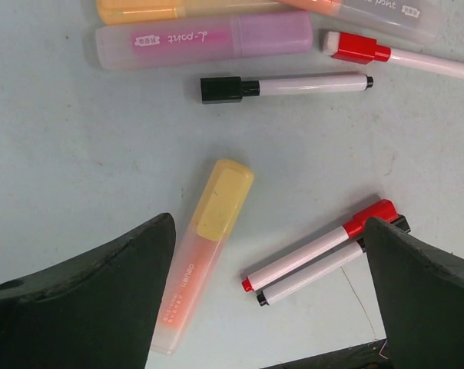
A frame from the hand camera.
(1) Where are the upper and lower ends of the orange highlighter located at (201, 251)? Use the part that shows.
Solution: (237, 162) and (159, 352)
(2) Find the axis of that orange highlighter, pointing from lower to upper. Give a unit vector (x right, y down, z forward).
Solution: (0.38, -0.92, -0.09)
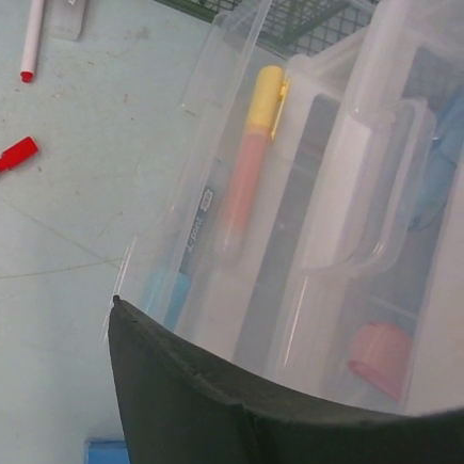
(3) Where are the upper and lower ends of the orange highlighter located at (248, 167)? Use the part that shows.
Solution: (277, 66) and (222, 258)
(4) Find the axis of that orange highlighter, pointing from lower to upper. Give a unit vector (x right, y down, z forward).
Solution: (0.24, -0.95, 0.22)
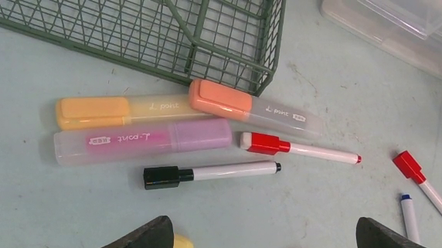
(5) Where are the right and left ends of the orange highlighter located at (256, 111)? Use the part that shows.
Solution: (322, 130) and (188, 91)
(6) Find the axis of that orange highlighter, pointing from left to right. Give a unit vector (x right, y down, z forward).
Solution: (0.91, 0.22, 0.35)
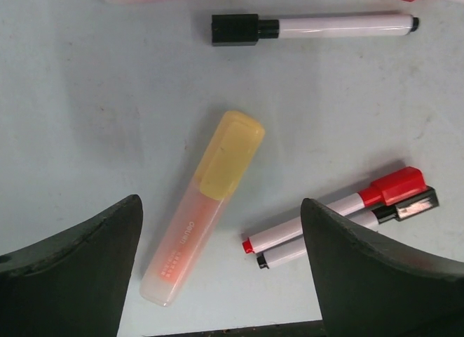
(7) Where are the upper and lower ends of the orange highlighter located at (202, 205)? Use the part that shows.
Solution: (245, 115) and (155, 303)
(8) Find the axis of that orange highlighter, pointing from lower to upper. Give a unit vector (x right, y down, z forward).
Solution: (0.43, -0.87, -0.22)
